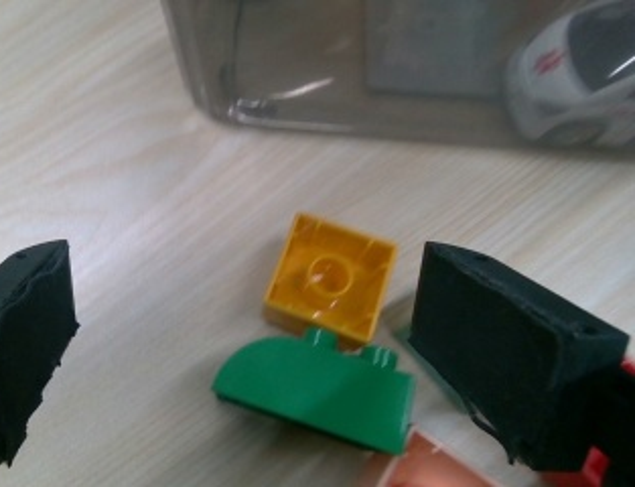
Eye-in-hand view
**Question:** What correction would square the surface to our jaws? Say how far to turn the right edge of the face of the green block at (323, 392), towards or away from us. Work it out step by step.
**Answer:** Normal (right, down, forward): [0.14, -0.40, -0.91]
Line between the fingertips: [0.97, 0.00, 0.25]
Result: turn it away from us by 5°

